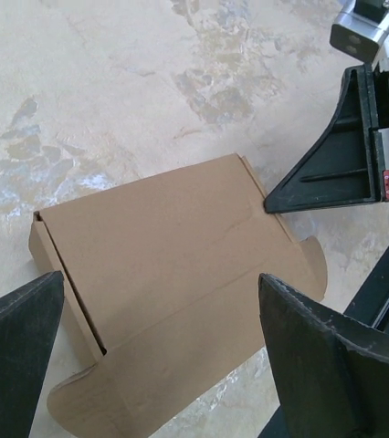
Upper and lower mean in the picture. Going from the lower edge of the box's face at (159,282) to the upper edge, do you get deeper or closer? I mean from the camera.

Deeper

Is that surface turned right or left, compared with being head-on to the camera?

Right

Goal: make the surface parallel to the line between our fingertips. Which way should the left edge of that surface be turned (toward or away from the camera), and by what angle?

Turn it away from the camera by 24°

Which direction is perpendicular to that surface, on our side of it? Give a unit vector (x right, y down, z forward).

[0.46, -0.41, -0.79]

